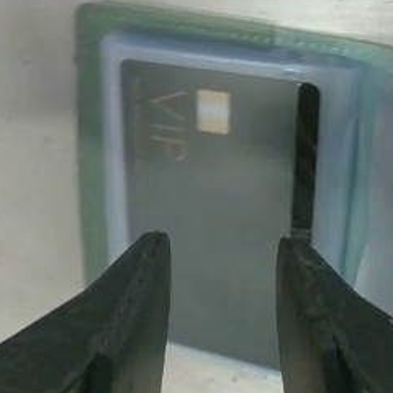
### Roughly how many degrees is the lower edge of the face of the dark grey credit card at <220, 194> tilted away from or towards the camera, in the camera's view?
25 degrees away from the camera

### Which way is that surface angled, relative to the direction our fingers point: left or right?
Left

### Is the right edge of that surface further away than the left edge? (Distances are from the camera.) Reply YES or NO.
NO

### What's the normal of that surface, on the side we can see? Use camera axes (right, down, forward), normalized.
x=-0.43, y=0.39, z=-0.81

